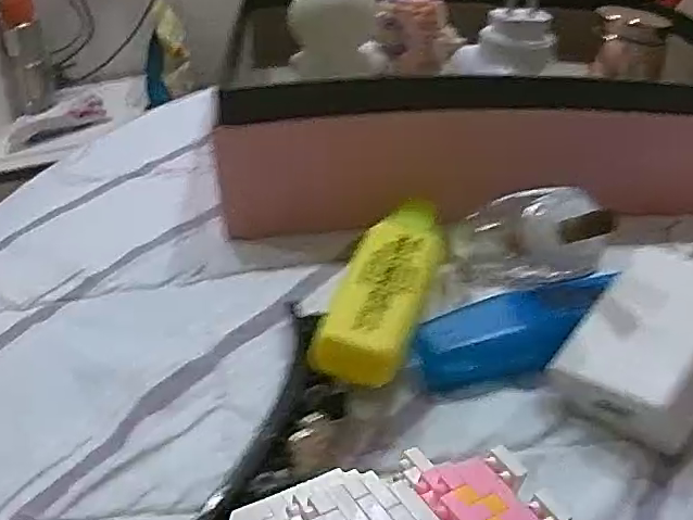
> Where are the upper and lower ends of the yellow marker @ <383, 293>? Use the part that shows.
<426, 202> and <340, 385>
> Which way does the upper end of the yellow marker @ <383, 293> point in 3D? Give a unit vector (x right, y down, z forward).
(0.27, -0.44, 0.86)
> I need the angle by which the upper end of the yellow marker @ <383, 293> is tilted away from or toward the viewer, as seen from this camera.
Away by 60 degrees.
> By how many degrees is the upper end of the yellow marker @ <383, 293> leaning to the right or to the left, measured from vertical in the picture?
Right by 25 degrees.
